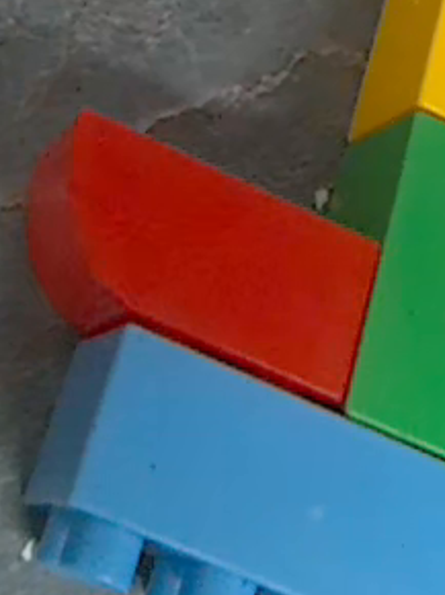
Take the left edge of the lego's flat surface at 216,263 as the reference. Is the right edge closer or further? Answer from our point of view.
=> Further.
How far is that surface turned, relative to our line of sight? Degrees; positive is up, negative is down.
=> 6
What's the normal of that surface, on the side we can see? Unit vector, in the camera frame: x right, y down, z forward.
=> [0.30, -0.09, -0.95]
